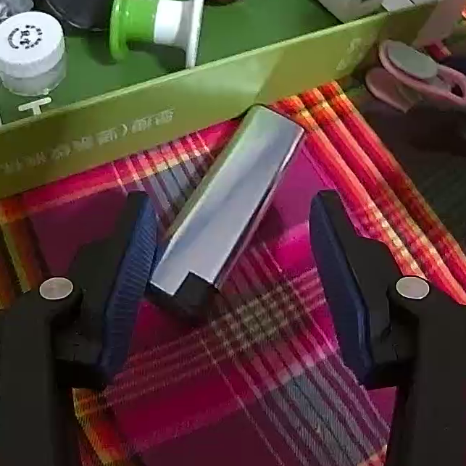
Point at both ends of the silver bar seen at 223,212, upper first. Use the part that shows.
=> 280,114 and 164,308
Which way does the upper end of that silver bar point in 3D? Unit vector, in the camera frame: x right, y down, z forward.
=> (0.45, -0.80, 0.40)
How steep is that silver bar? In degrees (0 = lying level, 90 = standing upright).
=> 1 degree
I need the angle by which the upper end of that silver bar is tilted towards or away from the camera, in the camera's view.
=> 27 degrees away from the camera
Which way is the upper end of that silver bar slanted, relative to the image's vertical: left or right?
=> right
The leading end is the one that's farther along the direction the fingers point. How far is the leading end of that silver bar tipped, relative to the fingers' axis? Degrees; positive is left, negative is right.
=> -31
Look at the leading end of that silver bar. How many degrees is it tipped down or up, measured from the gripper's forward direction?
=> 30 degrees up
